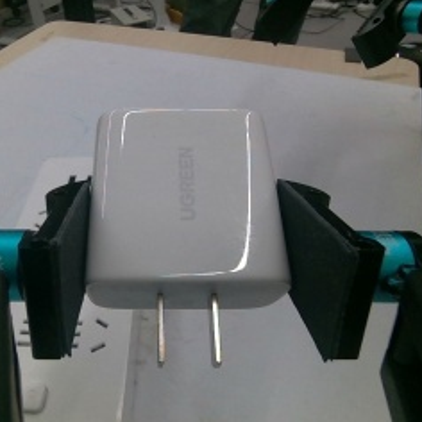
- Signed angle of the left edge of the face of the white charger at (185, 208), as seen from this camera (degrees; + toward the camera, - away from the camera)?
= 5
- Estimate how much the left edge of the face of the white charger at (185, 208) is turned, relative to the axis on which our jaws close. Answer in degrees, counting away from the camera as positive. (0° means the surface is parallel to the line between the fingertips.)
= 0
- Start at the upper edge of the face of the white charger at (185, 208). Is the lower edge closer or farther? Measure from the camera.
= closer
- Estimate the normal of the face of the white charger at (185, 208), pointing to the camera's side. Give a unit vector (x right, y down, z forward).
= [0.13, -0.46, -0.88]
